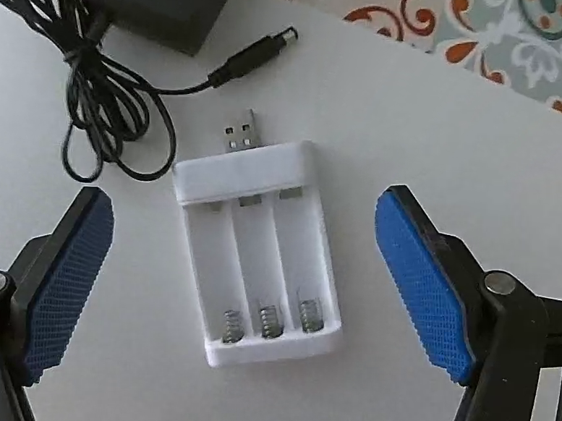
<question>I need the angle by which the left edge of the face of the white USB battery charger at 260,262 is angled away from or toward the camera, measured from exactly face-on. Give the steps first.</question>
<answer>Normal (right, down, forward): x=-0.04, y=0.11, z=-0.99
Result: 5° away</answer>
